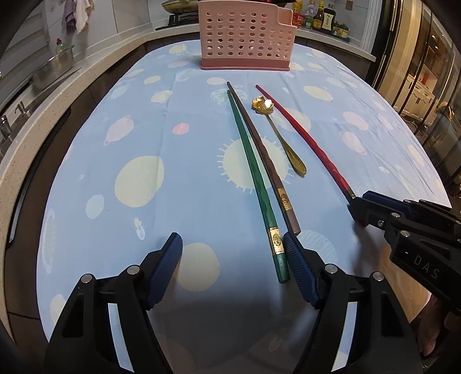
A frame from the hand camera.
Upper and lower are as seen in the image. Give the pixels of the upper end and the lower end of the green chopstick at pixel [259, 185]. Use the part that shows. [227, 90] and [285, 282]
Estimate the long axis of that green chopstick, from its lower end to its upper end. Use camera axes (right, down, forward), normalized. [-0.17, -0.84, 0.52]
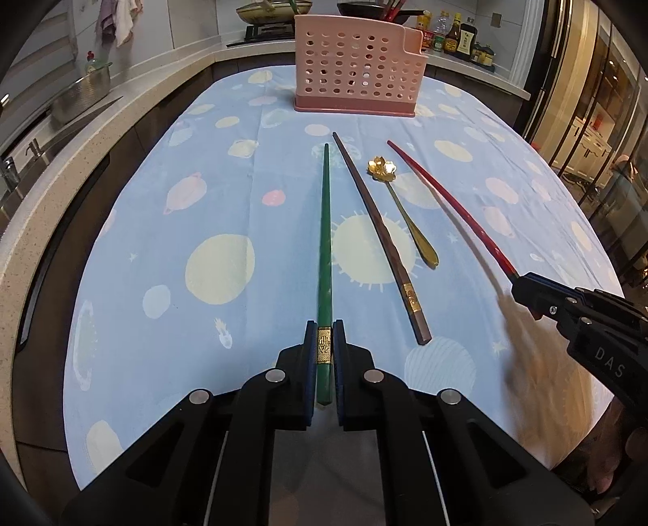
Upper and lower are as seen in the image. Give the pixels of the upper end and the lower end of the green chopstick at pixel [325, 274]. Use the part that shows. [325, 143] and [324, 405]
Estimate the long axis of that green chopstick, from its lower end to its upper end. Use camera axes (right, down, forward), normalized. [0.01, -0.79, 0.61]
